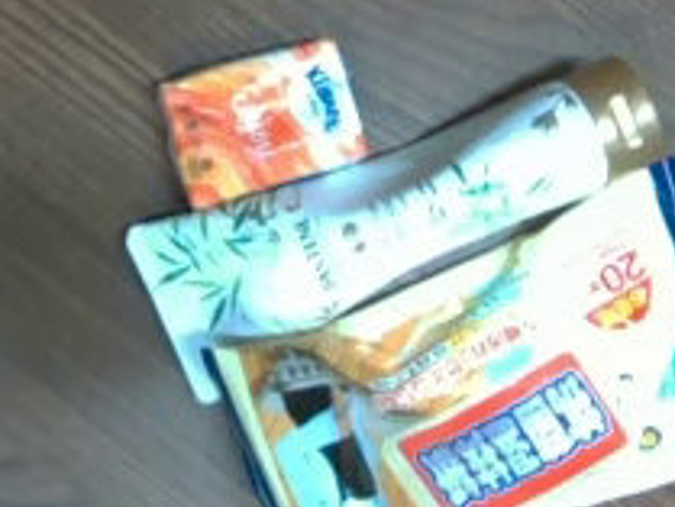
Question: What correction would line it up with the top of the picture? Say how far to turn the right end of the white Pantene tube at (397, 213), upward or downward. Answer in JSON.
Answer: {"turn": "down", "degrees": 23}

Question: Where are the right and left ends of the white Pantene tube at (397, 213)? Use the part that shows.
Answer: (651, 107) and (155, 314)

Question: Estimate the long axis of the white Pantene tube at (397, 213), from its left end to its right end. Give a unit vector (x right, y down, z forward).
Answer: (0.92, -0.39, 0.00)

